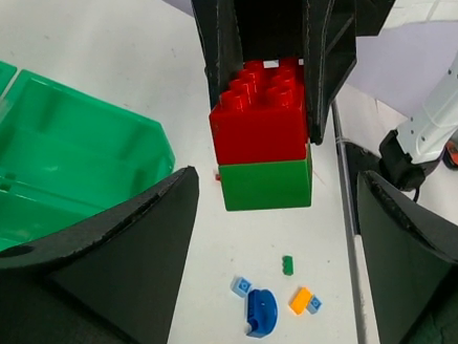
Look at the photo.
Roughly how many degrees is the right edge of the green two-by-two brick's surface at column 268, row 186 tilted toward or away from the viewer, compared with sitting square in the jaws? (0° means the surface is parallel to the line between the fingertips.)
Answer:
1 deg away from the viewer
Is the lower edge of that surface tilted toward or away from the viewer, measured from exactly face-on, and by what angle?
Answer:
38 deg away from the viewer
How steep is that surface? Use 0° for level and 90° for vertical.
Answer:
77 deg
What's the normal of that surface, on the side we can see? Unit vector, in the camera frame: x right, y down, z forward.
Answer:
x=-0.13, y=0.58, z=-0.80
